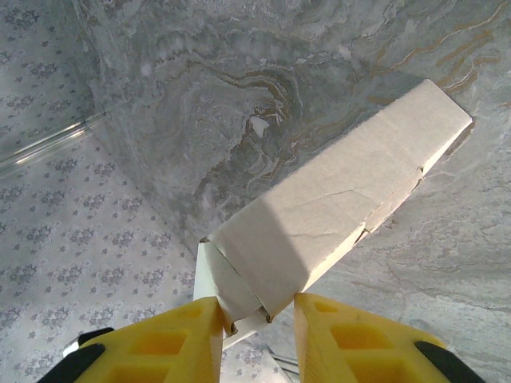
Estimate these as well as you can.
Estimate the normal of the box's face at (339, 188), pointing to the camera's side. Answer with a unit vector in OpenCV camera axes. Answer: (0.15, -0.46, -0.88)
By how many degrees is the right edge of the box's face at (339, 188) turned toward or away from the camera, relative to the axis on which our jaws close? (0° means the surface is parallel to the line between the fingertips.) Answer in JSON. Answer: {"direction": "away", "degrees": 10}
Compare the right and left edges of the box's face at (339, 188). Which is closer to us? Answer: Left
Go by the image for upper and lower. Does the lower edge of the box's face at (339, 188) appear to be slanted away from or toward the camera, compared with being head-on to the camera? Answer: Toward
